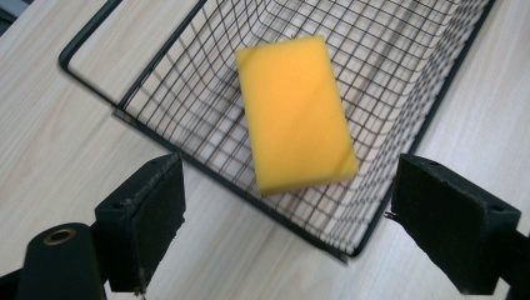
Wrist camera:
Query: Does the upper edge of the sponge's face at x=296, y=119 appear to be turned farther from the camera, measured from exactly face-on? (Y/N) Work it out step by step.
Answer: Normal (right, down, forward): x=-0.05, y=-0.24, z=-0.97
Result: Y
